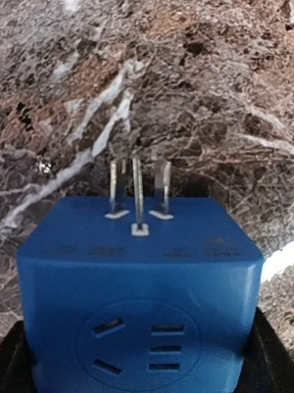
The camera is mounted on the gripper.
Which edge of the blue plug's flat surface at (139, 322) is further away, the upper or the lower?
Lower

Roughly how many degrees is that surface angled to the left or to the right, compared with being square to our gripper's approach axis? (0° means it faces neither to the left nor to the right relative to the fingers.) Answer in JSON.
{"direction": "left", "degrees": 3}

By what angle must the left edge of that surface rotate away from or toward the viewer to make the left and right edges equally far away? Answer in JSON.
{"turn": "away", "degrees": 1}

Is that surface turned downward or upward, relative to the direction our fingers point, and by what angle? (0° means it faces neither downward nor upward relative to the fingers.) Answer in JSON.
{"direction": "up", "degrees": 19}

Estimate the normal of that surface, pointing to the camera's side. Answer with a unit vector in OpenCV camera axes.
[0.04, 0.19, -0.98]

